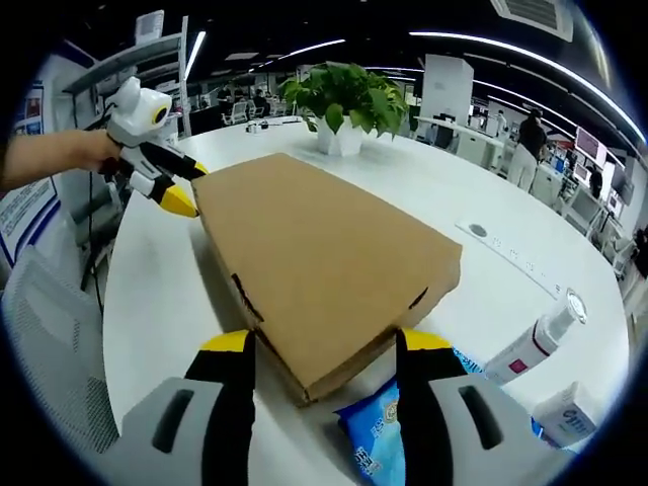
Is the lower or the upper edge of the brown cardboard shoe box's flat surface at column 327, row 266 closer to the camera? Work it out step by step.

Normal (right, down, forward): x=0.01, y=-0.77, z=-0.64
Result: the lower edge

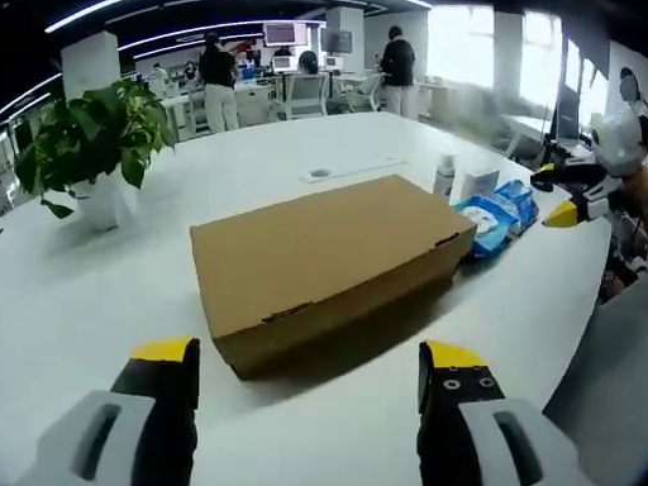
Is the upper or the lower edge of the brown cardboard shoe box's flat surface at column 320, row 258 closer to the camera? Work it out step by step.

Normal (right, down, forward): x=-0.01, y=-0.78, z=-0.63
Result: the lower edge

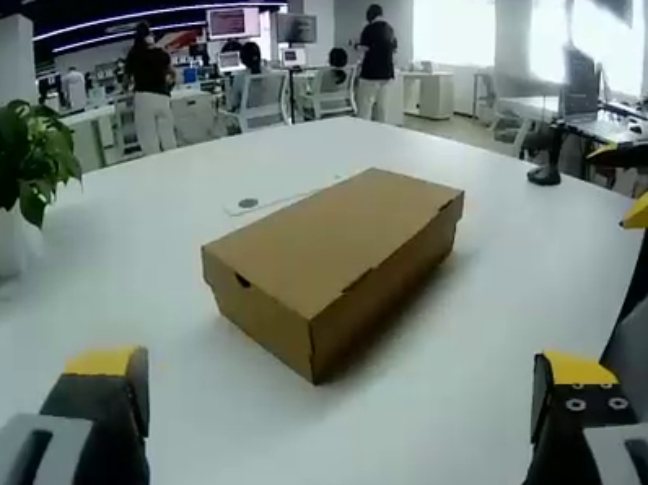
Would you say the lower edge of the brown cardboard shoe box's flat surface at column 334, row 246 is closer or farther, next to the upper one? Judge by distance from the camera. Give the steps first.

Normal (right, down, forward): x=-0.04, y=-0.85, z=-0.53
Result: closer

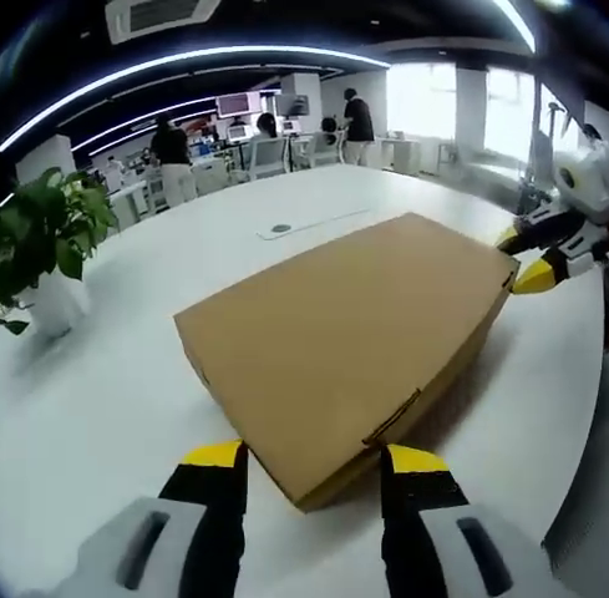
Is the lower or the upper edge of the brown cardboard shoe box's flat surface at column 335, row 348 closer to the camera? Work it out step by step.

Normal (right, down, forward): x=-0.06, y=-0.77, z=-0.63
Result: the lower edge

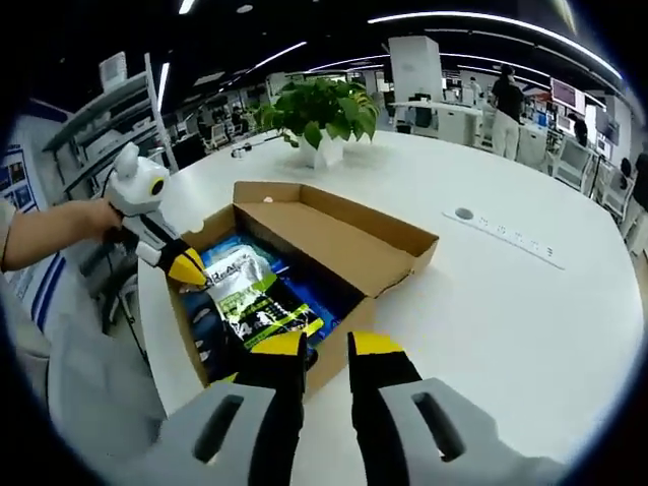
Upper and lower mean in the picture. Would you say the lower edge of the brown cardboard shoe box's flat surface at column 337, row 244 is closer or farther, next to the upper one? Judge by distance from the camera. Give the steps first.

Normal (right, down, forward): x=0.20, y=-0.91, z=-0.36
Result: closer

